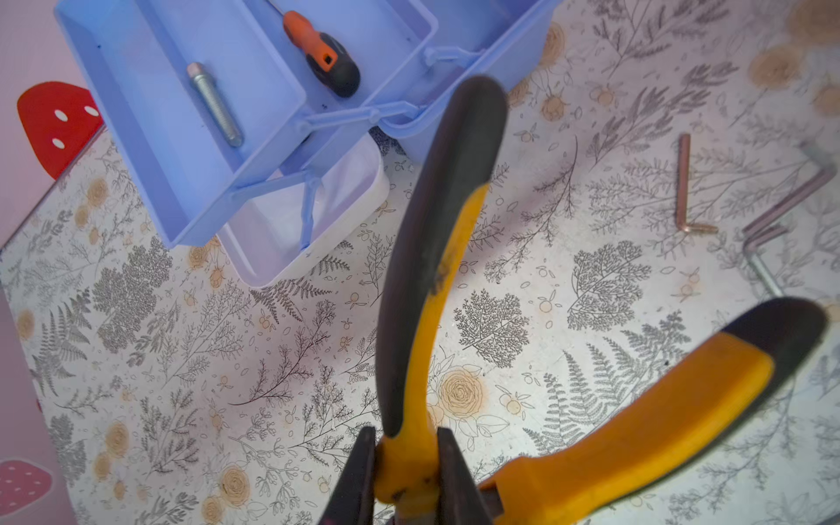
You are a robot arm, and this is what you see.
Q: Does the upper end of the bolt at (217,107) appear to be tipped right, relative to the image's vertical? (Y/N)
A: N
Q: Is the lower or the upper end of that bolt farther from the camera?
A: the upper end
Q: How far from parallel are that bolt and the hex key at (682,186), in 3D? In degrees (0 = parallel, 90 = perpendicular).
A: 38°
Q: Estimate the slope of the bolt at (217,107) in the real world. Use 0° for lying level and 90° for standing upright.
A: 5°
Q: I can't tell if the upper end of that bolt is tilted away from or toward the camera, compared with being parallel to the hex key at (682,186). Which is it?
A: away from the camera
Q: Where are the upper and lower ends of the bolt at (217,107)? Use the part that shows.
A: (192,63) and (239,146)
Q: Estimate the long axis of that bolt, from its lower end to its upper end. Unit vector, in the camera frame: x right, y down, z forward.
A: x=-0.55, y=-0.82, z=0.13
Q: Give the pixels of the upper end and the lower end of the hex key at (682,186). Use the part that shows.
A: (684,133) and (680,236)
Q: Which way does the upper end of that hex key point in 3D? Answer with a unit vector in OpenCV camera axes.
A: x=0.07, y=-0.99, z=0.08
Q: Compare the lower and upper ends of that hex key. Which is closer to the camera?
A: the lower end
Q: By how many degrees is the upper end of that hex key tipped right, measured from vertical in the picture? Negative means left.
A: 2
